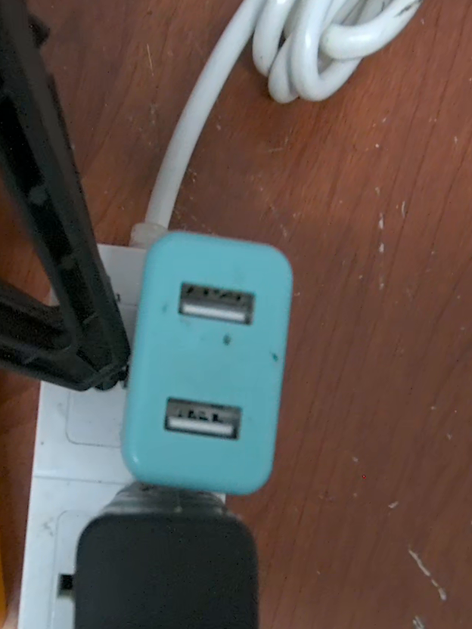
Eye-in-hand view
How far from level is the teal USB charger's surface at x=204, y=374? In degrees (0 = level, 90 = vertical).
3 deg
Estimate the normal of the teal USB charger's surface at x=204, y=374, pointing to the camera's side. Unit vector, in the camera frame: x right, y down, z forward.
x=0.16, y=-0.23, z=-0.96
